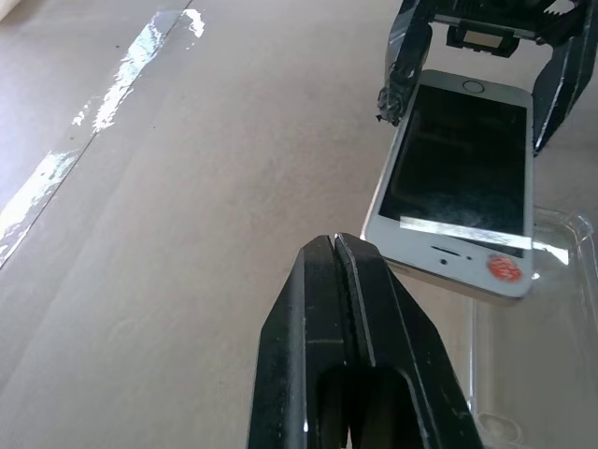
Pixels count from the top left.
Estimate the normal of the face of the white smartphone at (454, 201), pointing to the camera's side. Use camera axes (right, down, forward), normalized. [-0.02, -0.55, -0.83]
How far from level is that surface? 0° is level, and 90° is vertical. 3°
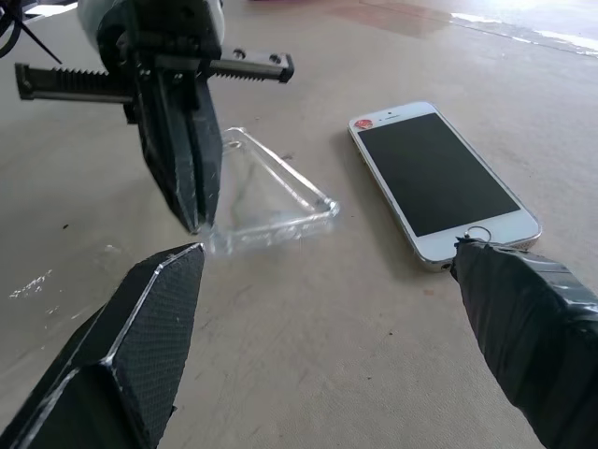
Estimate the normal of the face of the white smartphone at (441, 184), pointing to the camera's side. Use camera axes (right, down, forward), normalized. [-0.16, -0.65, -0.74]
